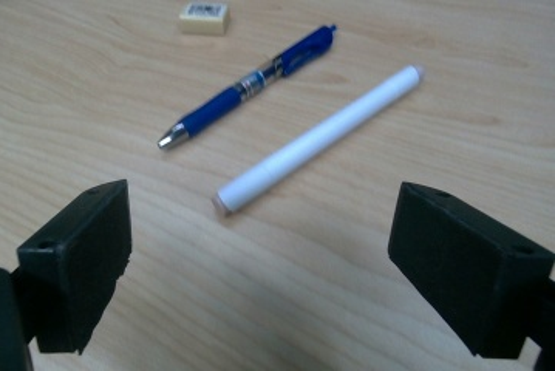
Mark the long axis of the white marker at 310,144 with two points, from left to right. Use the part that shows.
216,207 and 422,69
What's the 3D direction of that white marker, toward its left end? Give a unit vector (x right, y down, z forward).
x=-0.74, y=0.52, z=-0.43
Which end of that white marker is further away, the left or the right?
The right end.
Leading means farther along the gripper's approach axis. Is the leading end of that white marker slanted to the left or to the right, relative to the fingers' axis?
To the right.
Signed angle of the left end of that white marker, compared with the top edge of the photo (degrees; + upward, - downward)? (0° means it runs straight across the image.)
-34
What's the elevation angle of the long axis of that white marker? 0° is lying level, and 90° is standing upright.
1 degree.
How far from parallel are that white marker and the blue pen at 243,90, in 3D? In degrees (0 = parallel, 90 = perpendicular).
5 degrees.
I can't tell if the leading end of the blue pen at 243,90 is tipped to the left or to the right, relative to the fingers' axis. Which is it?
To the right.
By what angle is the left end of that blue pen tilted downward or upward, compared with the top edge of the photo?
33 degrees downward.
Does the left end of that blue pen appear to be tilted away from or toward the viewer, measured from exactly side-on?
Toward the viewer.
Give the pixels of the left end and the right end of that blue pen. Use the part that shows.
158,146 and 337,29
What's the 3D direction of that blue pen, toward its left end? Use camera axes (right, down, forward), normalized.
x=-0.68, y=0.58, z=-0.45
